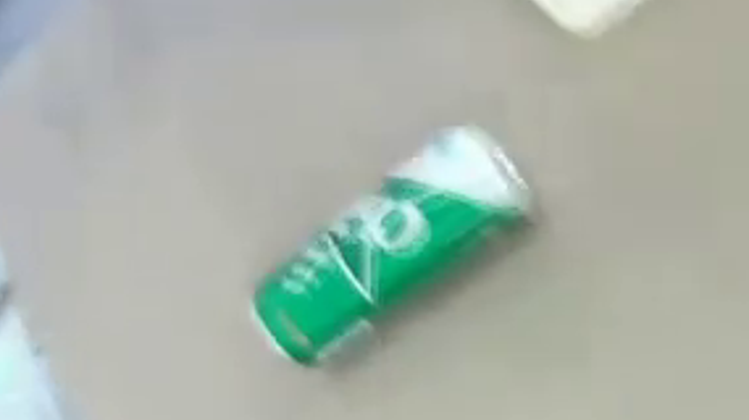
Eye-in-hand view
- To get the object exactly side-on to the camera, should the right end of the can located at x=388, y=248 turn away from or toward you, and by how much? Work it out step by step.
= Ends: right x=508, y=158; left x=273, y=343
Axis, left to right (right, down, forward): x=0.77, y=-0.61, z=-0.20
Result: Turn it 13 degrees away from me
